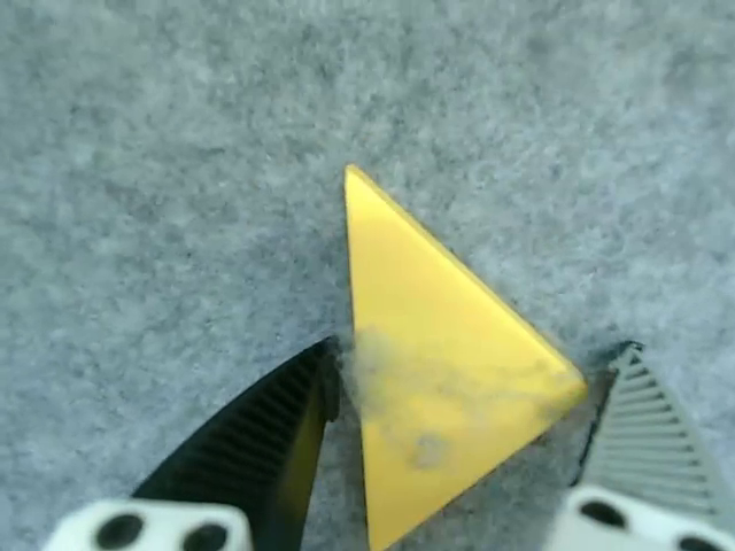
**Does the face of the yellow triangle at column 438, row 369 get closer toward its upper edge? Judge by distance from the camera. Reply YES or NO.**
YES

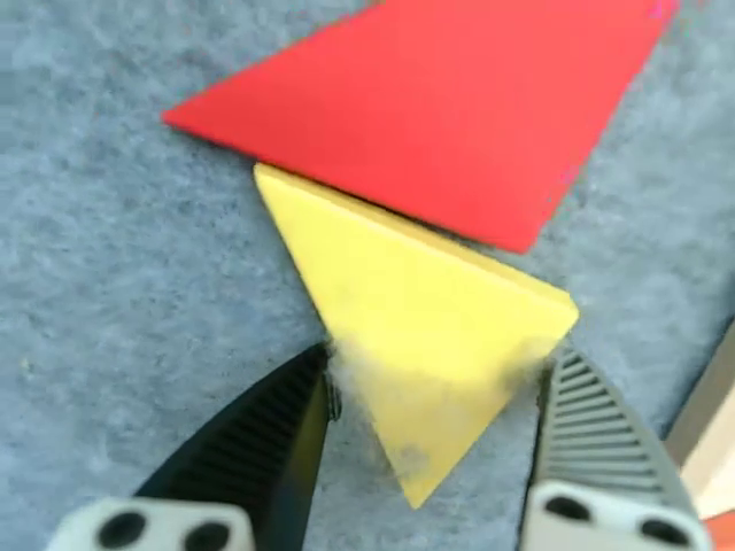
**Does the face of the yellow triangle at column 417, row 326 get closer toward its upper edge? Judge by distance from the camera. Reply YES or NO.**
YES

